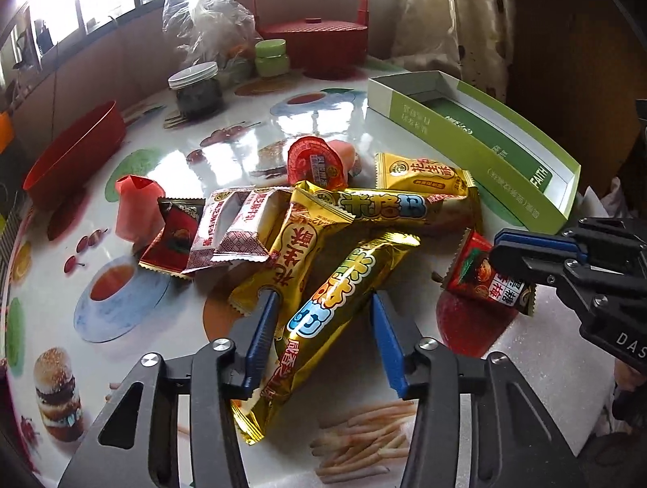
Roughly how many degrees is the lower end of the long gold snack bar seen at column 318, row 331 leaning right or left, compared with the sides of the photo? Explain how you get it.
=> Ends: lower column 234, row 433; upper column 393, row 221
Result: 37° left
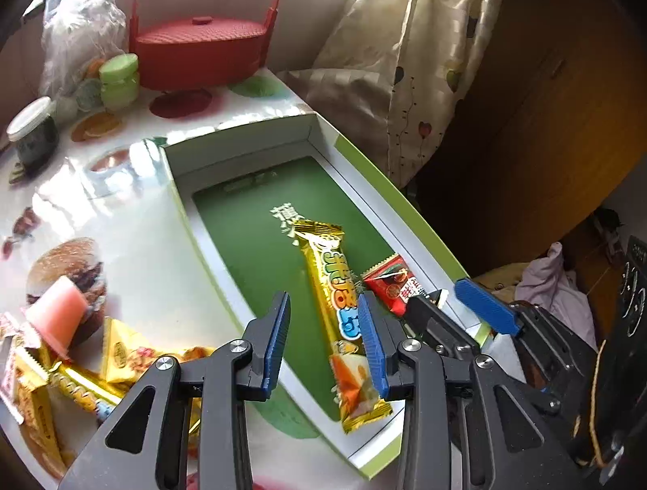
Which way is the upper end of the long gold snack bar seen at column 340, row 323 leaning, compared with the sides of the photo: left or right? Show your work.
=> Ends: upper column 315, row 215; lower column 364, row 428
Result: left
